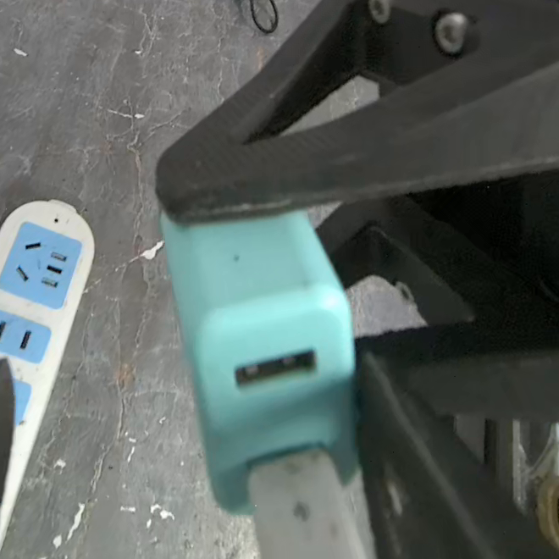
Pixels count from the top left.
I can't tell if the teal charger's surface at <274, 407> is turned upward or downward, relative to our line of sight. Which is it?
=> Down
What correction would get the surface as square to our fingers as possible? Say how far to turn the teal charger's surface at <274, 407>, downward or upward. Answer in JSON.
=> {"turn": "down", "degrees": 9}
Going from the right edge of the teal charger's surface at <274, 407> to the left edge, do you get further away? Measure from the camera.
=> No
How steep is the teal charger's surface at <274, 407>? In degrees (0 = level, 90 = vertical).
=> 51 degrees
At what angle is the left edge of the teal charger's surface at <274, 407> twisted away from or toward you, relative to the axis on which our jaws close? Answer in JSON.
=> {"direction": "toward", "degrees": 7}
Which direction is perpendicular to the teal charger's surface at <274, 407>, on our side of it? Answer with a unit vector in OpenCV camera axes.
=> [0.27, 0.60, -0.75]
